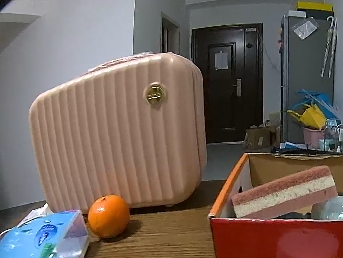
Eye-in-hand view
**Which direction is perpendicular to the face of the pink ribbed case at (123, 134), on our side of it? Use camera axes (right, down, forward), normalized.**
[-0.26, 0.14, -0.96]

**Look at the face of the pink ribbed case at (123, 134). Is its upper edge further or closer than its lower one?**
closer

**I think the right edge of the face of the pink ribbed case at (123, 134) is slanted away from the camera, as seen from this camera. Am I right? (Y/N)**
N

